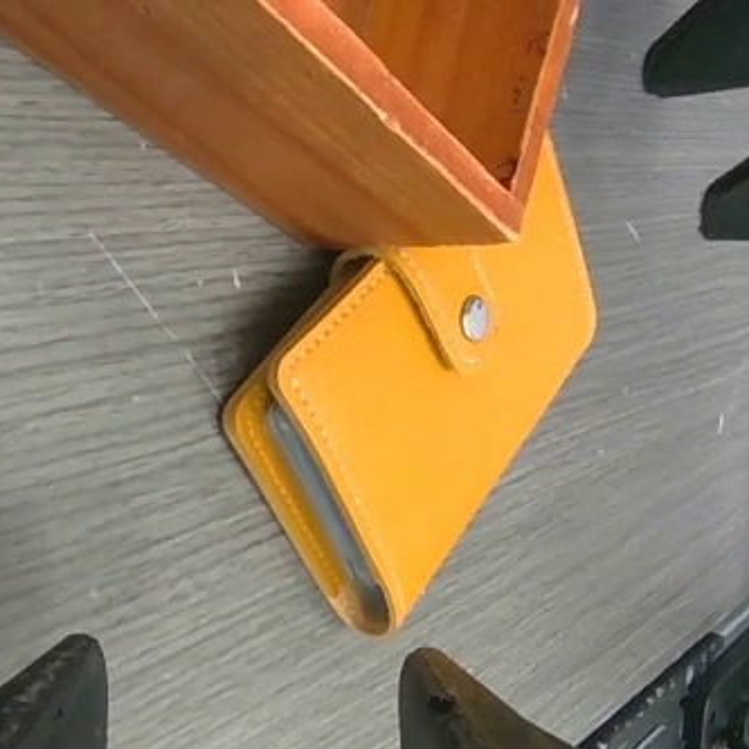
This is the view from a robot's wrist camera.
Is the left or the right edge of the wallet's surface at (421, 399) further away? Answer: The right edge.
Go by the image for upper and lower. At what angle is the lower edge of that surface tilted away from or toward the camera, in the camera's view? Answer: Away from the camera by 6°.
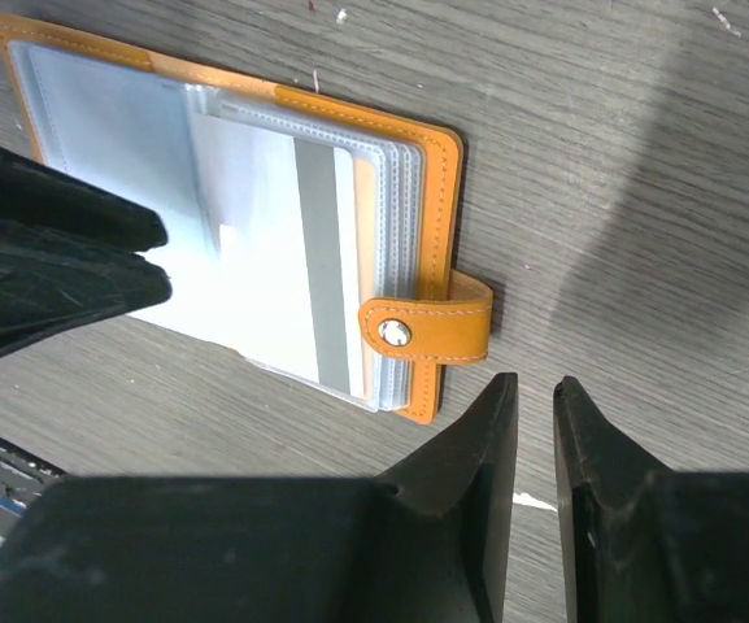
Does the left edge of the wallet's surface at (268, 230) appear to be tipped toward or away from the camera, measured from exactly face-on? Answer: Away from the camera.
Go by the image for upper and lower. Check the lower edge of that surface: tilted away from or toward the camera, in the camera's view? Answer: Away from the camera.
